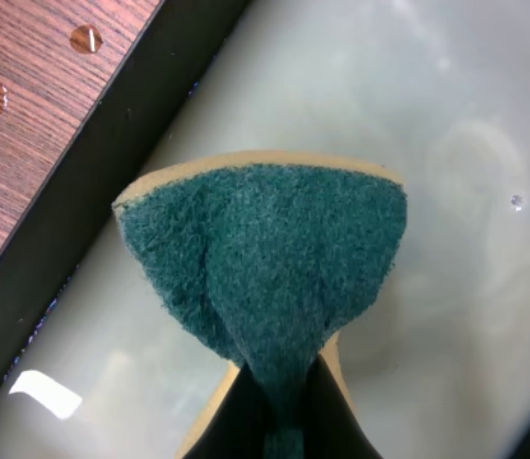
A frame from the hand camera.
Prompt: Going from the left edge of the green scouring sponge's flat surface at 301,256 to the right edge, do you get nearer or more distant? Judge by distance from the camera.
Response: More distant.

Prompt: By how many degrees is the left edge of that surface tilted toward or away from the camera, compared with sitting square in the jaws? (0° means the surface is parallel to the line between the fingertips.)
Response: 12 deg toward the camera.

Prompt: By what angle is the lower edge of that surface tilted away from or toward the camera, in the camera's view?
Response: 7 deg away from the camera.

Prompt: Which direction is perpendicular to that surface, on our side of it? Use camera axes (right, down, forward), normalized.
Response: x=0.16, y=0.06, z=-0.99

